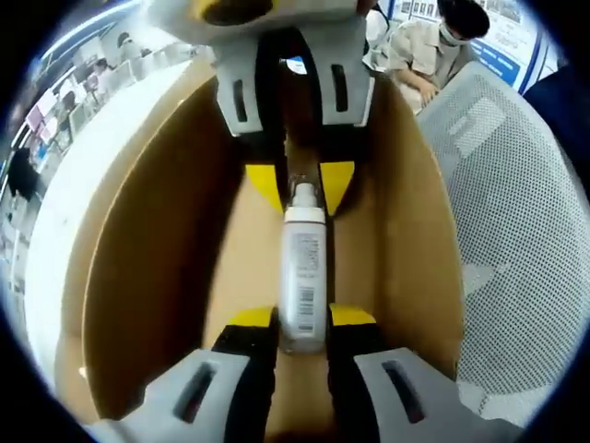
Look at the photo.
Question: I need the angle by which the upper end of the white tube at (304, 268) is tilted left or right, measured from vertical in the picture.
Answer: 0 degrees

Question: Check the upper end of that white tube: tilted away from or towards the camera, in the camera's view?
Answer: away from the camera

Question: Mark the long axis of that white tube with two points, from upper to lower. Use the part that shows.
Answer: (303, 183) and (304, 352)

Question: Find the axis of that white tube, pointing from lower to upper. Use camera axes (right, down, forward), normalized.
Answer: (0.02, -0.89, 0.45)

